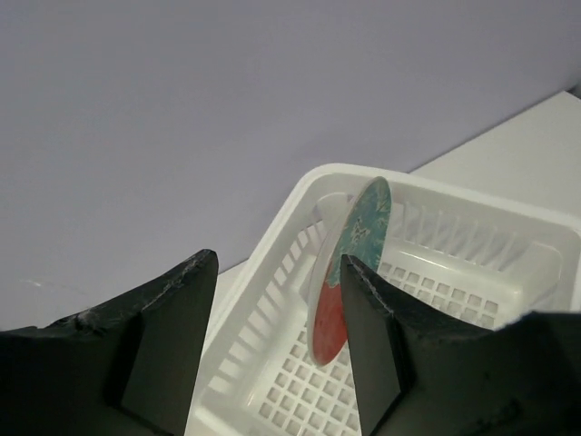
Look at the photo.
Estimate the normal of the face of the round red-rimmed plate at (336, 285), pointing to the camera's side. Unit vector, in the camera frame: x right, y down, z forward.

x=0.87, y=0.20, z=-0.45

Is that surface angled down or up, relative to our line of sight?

down

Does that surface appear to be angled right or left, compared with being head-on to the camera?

right

